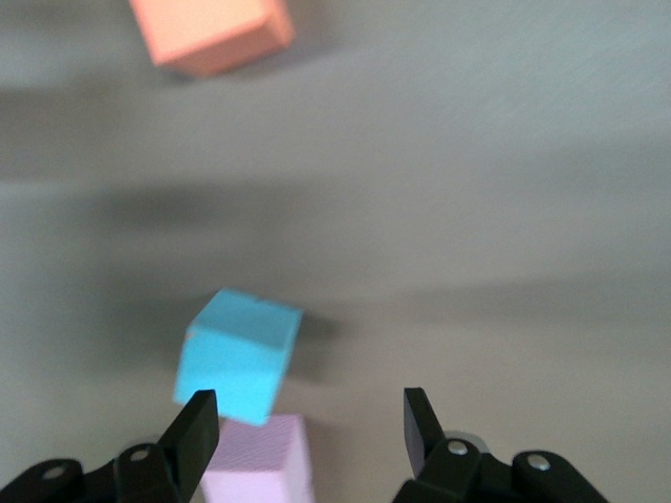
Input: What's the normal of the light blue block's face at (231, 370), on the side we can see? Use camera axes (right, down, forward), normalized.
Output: x=-0.06, y=0.16, z=-0.99
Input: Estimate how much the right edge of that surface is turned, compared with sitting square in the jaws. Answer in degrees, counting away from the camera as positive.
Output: -3
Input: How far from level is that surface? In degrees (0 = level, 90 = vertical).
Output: 8 degrees.
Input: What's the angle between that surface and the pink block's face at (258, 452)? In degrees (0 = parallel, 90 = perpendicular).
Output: 85 degrees.
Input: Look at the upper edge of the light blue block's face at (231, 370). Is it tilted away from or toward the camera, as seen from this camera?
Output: Toward the camera.
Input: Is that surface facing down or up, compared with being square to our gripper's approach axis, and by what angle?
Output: 3 degrees down.
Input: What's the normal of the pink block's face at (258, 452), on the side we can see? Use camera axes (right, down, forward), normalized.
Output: x=-0.01, y=-0.97, z=-0.24
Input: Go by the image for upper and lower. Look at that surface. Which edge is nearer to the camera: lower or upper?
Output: The lower edge.
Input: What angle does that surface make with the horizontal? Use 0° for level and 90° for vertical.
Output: 87 degrees.
